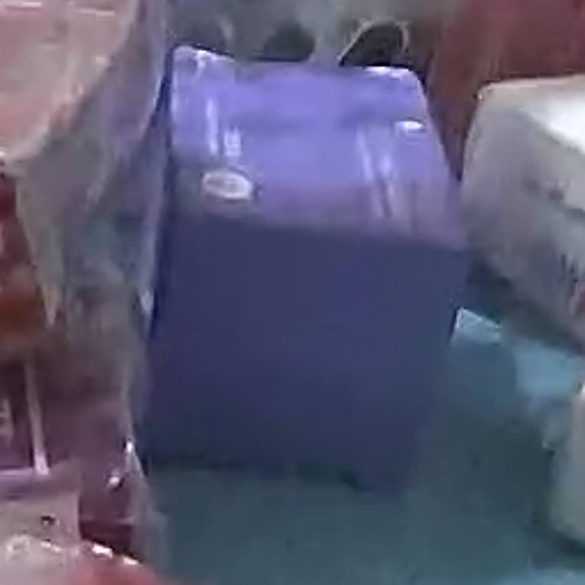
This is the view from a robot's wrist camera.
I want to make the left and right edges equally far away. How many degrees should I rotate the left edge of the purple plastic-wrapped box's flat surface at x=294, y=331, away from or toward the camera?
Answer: 0 degrees
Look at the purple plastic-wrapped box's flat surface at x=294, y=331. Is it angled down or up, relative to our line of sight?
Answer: Down
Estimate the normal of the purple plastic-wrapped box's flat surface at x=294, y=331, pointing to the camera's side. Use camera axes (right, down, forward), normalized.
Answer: x=-0.01, y=0.47, z=-0.88
